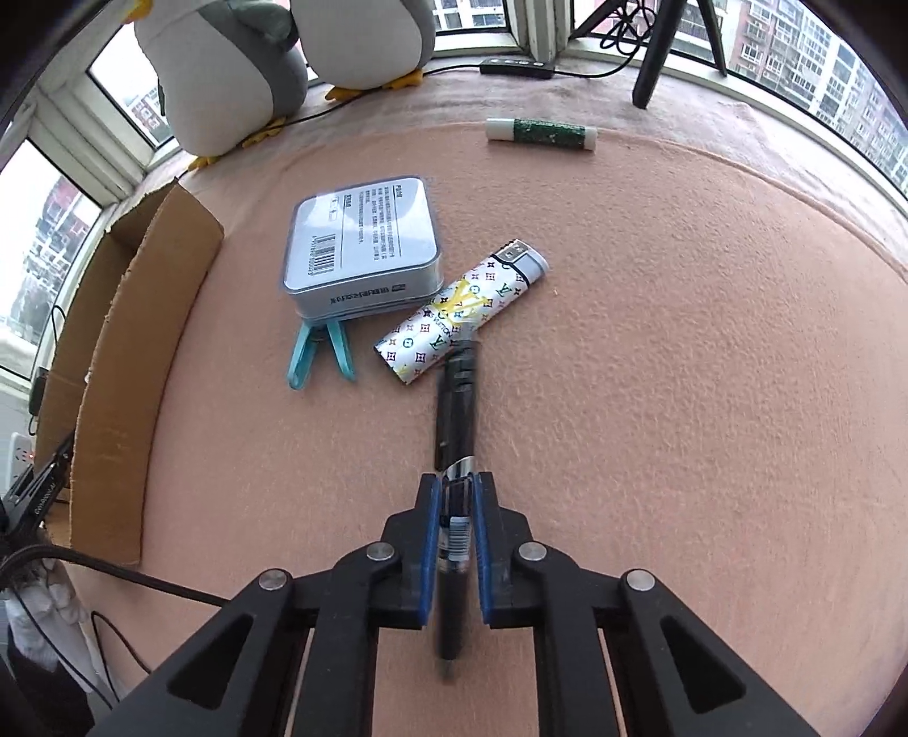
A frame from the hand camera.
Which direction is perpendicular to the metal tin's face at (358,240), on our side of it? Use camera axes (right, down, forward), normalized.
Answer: x=-0.02, y=-0.41, z=-0.91
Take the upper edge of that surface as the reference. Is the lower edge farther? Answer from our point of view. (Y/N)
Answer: N
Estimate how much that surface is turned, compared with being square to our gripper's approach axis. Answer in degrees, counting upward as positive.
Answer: 35
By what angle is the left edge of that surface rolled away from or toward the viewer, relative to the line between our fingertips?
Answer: Away by 1°
